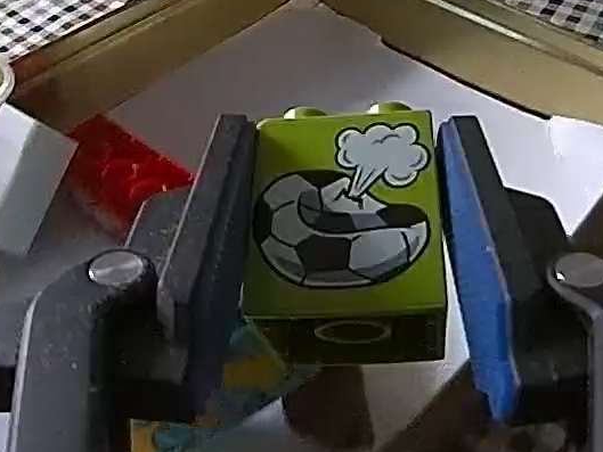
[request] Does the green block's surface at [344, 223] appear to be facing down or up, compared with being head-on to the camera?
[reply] up
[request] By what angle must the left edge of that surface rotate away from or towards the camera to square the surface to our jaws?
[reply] turn it 6 degrees towards the camera
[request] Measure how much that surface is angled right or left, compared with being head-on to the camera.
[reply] 6 degrees left
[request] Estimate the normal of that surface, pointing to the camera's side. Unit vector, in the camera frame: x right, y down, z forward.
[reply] (-0.14, -0.37, -0.92)
